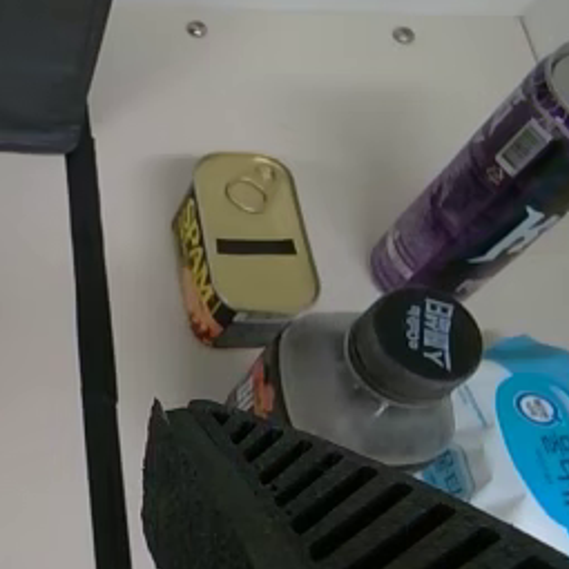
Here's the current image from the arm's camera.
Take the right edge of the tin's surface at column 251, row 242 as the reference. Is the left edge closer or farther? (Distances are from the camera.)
closer

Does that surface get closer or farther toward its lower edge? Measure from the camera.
closer

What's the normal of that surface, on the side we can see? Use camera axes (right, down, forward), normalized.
x=0.38, y=-0.50, z=-0.77

